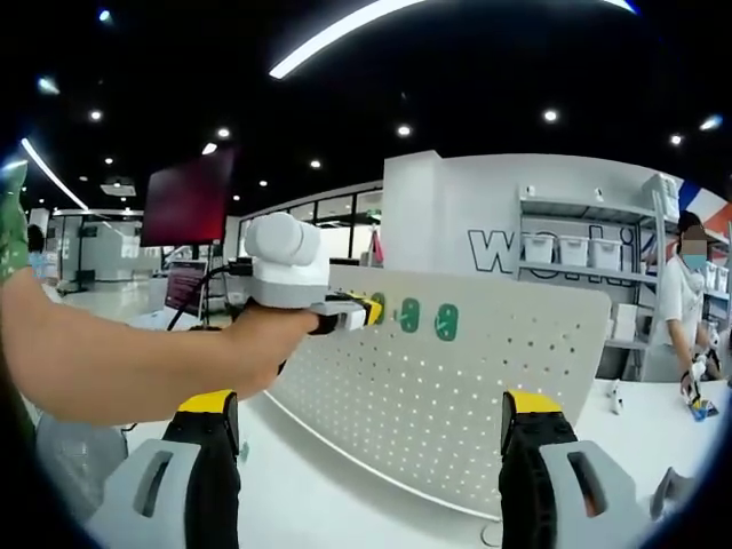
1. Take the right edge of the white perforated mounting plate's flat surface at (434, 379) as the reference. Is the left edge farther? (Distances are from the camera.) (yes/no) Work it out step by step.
Normal (right, down, forward): x=-0.63, y=-0.01, z=-0.77
Result: yes
